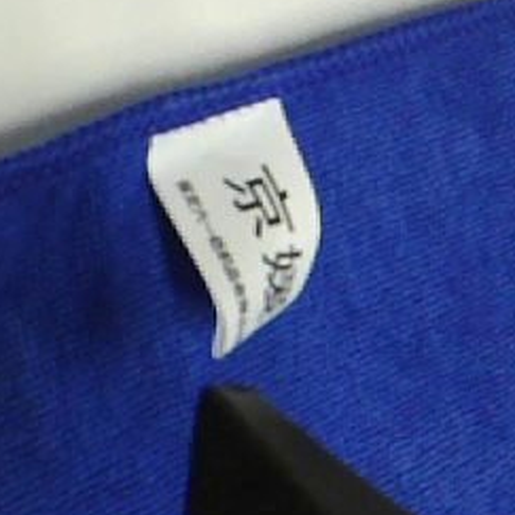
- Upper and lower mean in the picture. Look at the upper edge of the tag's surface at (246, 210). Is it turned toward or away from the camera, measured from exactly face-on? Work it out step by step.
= Normal (right, down, forward): [0.60, -0.29, -0.74]
Result: away
